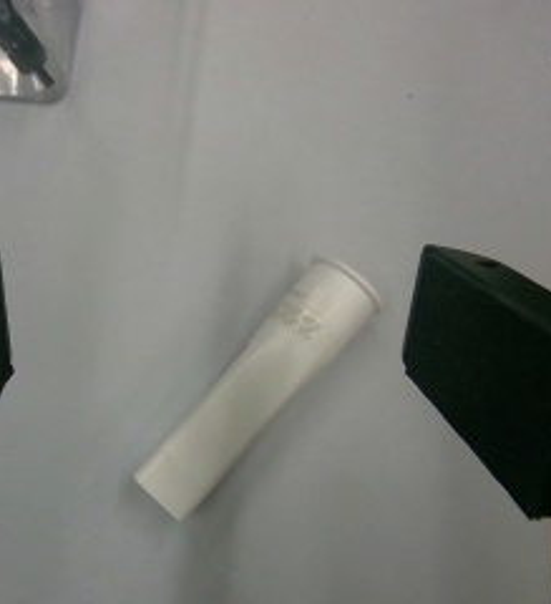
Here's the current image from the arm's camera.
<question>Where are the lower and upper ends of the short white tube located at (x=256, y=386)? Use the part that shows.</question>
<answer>(x=155, y=500) and (x=357, y=272)</answer>
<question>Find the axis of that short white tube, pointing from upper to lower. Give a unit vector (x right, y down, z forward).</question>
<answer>(-0.65, 0.74, -0.18)</answer>
